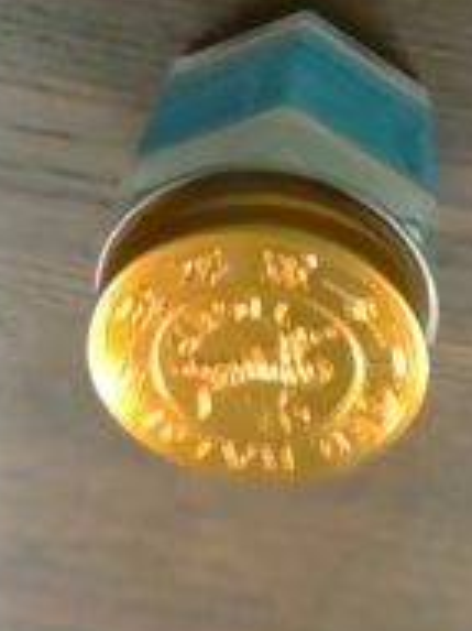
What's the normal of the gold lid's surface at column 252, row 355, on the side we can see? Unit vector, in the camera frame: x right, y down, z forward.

(-0.13, 0.61, -0.78)

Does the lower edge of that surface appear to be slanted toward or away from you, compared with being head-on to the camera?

Away.

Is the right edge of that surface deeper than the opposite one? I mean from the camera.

No.

